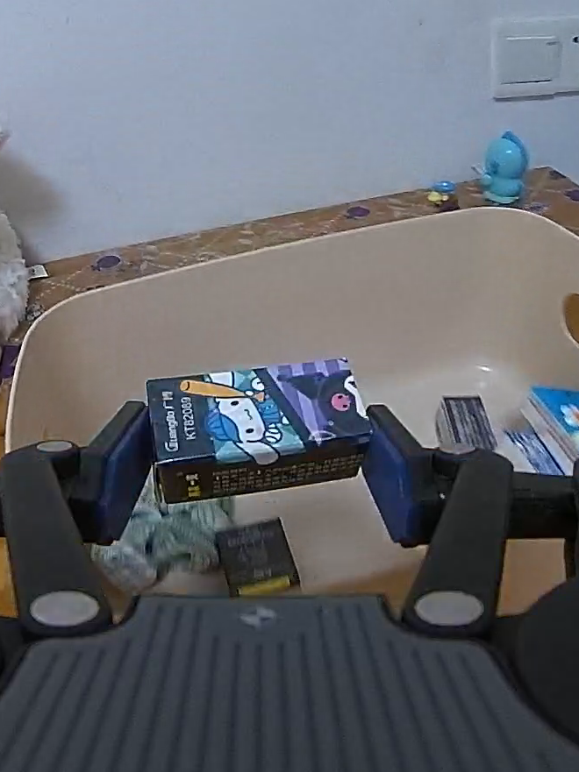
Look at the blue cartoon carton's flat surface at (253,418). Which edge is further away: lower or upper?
the upper edge
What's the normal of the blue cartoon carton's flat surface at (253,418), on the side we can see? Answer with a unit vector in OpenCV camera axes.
[0.07, -0.62, -0.78]
